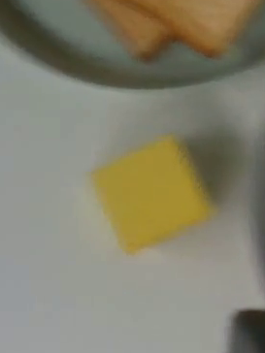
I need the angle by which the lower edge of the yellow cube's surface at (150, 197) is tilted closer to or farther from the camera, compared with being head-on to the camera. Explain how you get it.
Normal (right, down, forward): x=-0.04, y=-0.08, z=-1.00
Result: 3 degrees closer
